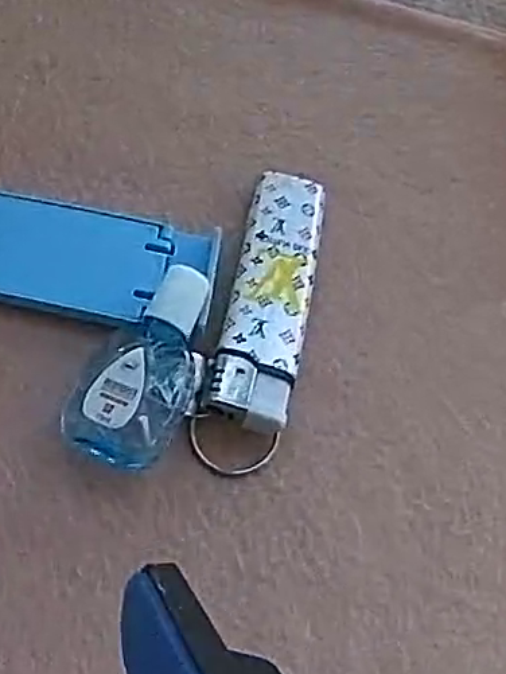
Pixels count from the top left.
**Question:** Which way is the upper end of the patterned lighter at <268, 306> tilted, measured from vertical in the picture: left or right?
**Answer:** right

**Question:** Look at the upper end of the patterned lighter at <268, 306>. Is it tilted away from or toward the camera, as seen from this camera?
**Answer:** away

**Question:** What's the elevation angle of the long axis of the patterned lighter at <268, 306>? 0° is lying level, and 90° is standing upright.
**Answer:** 3°

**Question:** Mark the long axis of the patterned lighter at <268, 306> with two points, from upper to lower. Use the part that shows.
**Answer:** <295, 175> and <236, 435>

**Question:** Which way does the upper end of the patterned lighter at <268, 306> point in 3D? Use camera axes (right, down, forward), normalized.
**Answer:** (0.22, -0.84, 0.49)

